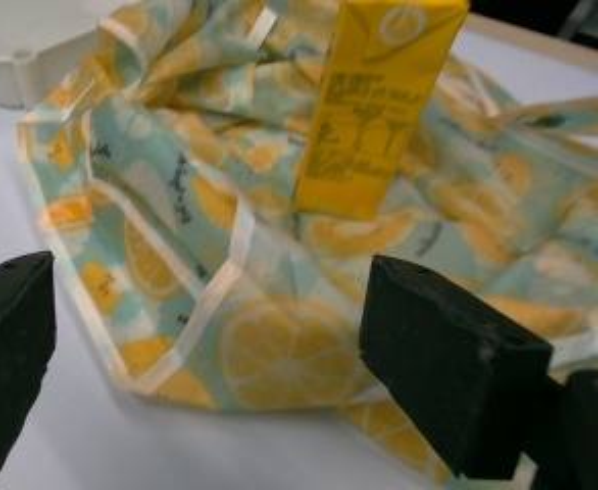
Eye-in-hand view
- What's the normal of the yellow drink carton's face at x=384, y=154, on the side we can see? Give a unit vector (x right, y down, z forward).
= (-0.09, 0.72, -0.69)
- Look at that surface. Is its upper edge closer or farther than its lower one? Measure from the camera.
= Closer
